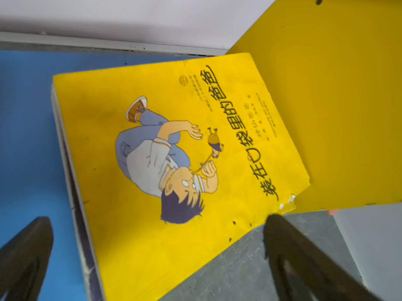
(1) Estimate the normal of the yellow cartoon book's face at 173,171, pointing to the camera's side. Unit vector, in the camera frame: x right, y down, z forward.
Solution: x=0.60, y=-0.16, z=-0.79
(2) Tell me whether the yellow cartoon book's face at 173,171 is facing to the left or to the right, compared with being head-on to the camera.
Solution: To the right.
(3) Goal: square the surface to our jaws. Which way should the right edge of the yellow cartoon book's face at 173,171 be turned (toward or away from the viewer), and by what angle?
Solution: Turn it toward the viewer by 24 degrees.
